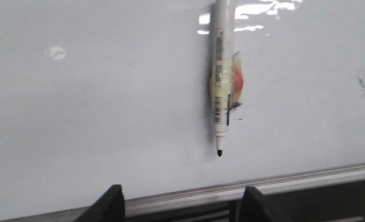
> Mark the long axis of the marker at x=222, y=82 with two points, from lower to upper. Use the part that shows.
x=219, y=156 and x=226, y=0
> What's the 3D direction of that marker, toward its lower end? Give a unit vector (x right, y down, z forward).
[0.00, 0.97, 0.26]
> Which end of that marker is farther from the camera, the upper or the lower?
The lower end
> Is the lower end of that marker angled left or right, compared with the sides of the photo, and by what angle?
Left by 3 deg
